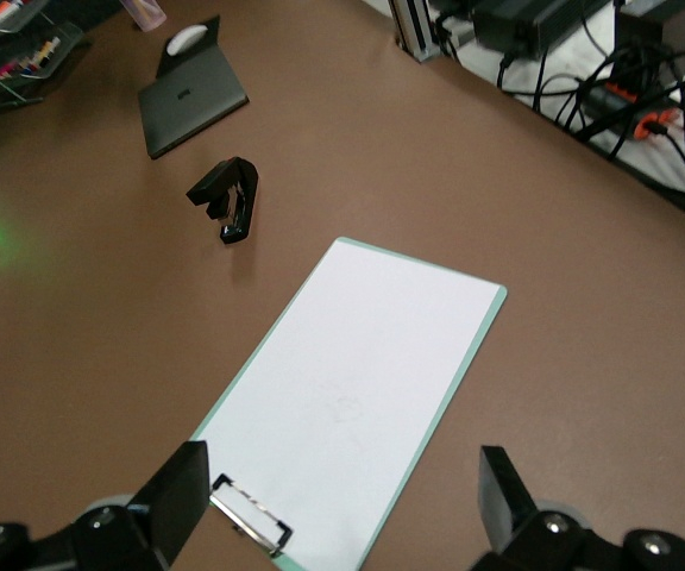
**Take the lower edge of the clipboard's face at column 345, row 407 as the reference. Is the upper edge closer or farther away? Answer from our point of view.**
farther away

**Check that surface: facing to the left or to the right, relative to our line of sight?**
to the left

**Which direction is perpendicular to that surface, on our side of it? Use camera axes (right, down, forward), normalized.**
x=-0.38, y=-0.56, z=-0.74

